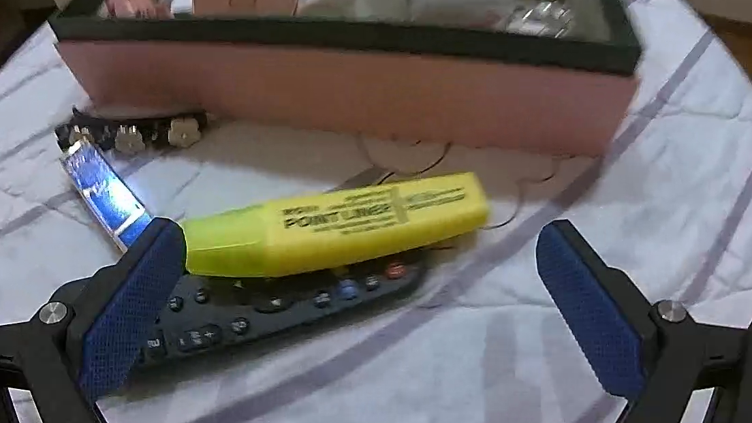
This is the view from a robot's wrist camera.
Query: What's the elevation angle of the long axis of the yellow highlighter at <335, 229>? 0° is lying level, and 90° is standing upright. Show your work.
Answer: Ends: right <485, 194>; left <183, 253>
Axis, left to right (right, down, forward): (0.97, -0.21, 0.16)
Up: (-0.06, -0.48, -0.88)
Result: 6 degrees.
